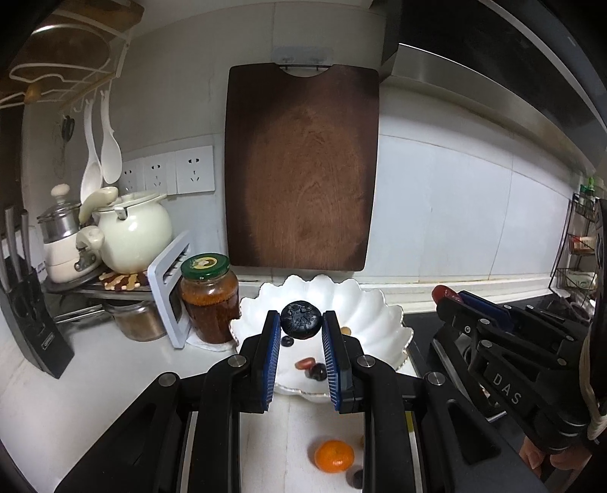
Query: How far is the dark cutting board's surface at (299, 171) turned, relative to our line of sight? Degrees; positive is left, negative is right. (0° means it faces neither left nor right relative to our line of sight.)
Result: 2
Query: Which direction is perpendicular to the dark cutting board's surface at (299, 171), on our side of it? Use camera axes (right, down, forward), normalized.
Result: [-0.01, 0.35, -0.94]
